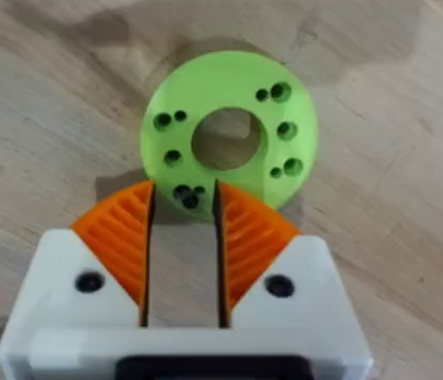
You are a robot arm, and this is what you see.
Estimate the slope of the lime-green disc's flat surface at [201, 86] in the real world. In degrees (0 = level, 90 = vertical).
3°

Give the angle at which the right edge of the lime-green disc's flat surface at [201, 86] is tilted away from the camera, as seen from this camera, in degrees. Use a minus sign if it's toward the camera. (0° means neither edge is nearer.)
7

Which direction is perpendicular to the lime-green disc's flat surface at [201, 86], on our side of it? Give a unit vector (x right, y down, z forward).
[0.17, 0.38, -0.91]

